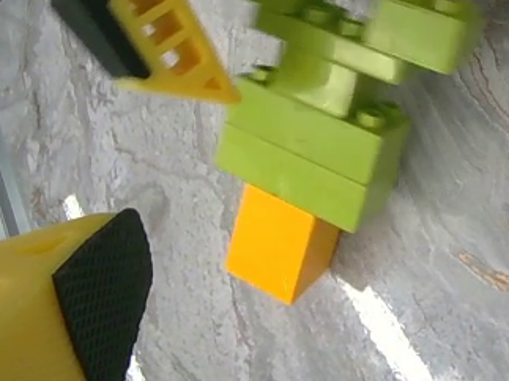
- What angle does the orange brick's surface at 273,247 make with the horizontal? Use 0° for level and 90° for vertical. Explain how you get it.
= Normal (right, down, forward): x=-0.54, y=0.26, z=-0.80
Up: x=-0.62, y=-0.07, z=-0.78
Result: 20°
